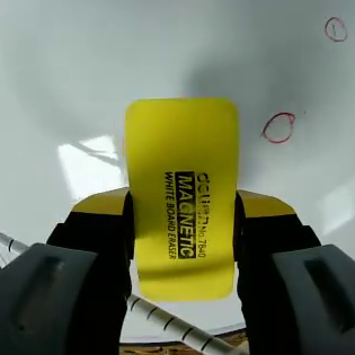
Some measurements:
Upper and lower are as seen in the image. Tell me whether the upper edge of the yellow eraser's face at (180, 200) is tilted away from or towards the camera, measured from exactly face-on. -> towards
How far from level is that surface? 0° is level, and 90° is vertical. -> 5°
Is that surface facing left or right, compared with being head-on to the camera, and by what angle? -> left by 1°
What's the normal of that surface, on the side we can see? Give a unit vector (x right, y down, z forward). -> (-0.03, 0.25, -0.97)
